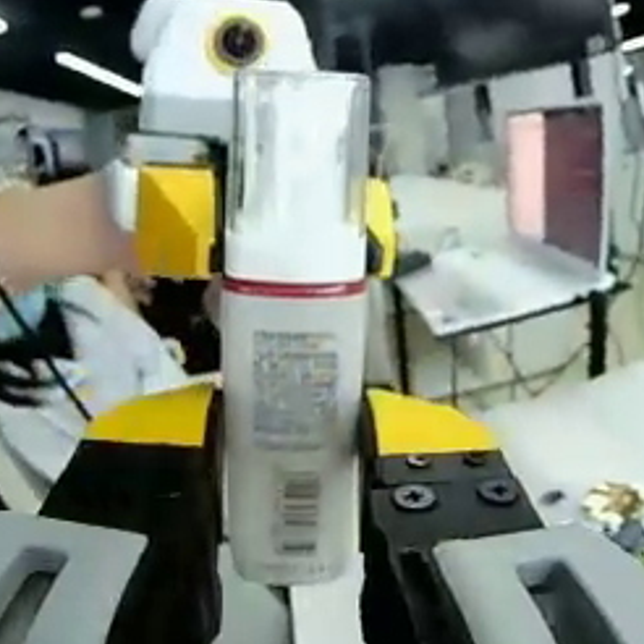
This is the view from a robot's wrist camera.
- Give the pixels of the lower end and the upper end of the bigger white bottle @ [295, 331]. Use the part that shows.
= [286, 585] and [304, 72]
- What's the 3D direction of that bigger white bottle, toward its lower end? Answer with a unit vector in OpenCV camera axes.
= (-0.04, 0.98, 0.22)
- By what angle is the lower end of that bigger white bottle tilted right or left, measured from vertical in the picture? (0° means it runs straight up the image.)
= 2 deg left
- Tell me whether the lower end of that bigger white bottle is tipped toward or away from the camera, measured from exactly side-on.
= away from the camera
